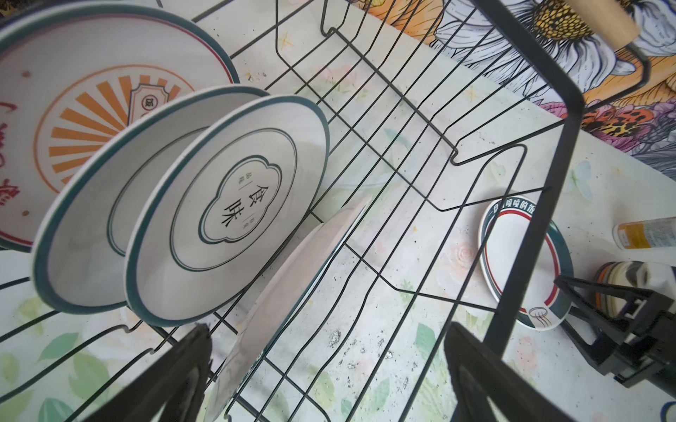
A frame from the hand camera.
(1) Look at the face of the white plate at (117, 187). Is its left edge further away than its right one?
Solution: no
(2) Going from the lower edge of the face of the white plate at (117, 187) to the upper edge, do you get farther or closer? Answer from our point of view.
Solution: closer
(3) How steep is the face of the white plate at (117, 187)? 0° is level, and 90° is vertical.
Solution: 86°
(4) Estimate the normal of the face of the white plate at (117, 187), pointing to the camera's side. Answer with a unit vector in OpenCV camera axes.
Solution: [0.78, 0.63, 0.05]
